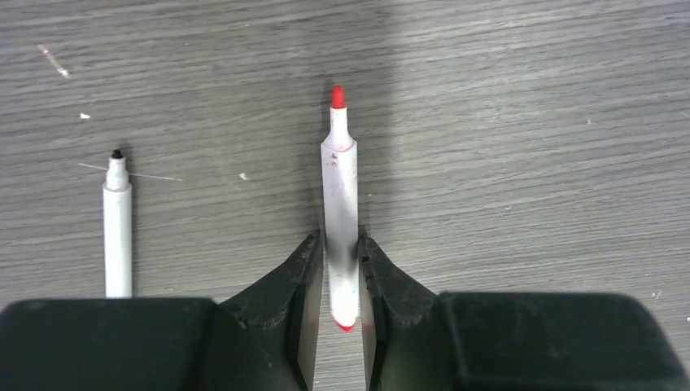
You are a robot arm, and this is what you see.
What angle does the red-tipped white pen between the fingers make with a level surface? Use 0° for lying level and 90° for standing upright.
2°.
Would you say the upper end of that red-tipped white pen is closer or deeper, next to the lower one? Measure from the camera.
Closer.
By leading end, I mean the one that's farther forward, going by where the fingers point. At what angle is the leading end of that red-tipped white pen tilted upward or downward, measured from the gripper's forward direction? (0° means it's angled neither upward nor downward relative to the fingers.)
Up by 70°.
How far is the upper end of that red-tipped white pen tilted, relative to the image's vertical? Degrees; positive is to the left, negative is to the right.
1
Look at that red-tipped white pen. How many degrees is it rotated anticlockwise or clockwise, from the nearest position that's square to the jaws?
Anticlockwise by 1°.
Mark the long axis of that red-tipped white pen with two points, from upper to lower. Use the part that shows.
column 338, row 85 and column 344, row 331
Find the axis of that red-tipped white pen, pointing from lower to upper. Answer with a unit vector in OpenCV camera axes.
x=-0.02, y=-0.87, z=-0.49
